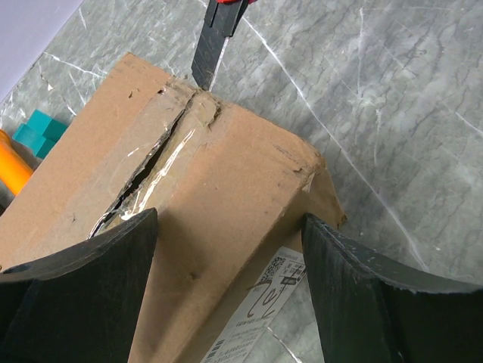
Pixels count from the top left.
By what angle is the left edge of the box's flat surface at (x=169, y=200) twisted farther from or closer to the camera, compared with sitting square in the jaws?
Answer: 22° farther from the camera
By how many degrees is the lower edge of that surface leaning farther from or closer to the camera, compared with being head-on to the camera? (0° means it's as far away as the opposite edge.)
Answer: 19° closer to the camera
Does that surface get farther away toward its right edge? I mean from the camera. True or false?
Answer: false
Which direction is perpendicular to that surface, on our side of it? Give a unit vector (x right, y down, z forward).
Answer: x=-0.37, y=-0.33, z=-0.87
